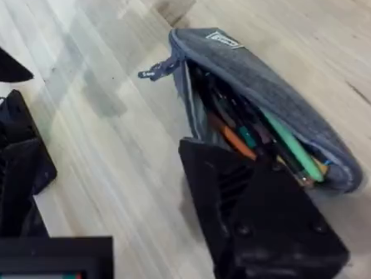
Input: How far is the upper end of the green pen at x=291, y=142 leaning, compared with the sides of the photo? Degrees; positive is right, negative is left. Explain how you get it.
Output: Ends: upper x=262, y=107; lower x=322, y=181
Result: -39
